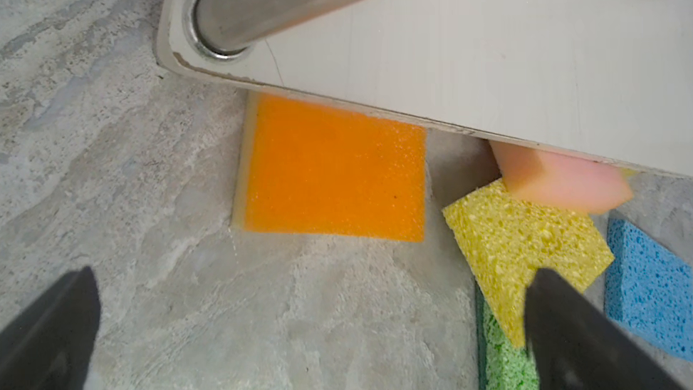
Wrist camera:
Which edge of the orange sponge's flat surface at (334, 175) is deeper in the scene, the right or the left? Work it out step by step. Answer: Normal (right, down, forward): x=0.58, y=0.08, z=-0.81
Result: The right edge
